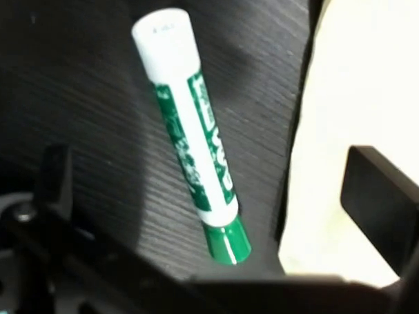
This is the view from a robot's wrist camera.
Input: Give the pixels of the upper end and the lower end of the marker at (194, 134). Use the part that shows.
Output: (154, 10) and (235, 264)
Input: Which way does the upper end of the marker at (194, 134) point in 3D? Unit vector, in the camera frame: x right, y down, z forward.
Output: x=-0.22, y=-0.75, z=-0.63
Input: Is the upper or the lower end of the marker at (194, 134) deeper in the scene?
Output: Lower.
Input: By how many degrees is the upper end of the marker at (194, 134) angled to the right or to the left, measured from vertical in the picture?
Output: Left by 18°.
